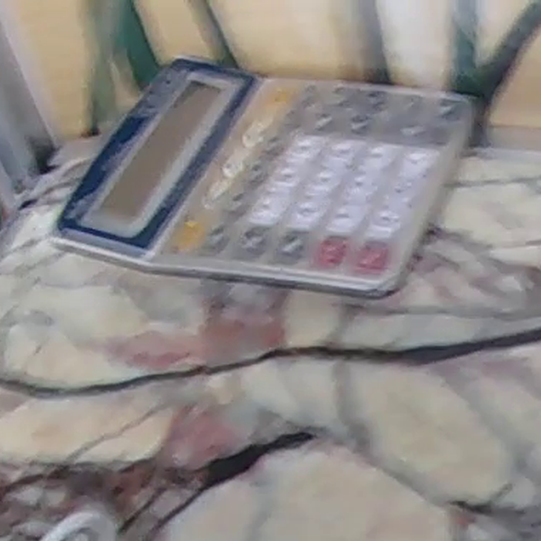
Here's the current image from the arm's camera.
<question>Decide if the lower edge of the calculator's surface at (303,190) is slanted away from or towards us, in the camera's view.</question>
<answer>towards</answer>
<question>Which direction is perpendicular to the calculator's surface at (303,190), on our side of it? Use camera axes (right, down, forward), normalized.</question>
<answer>(-0.13, -0.65, -0.75)</answer>
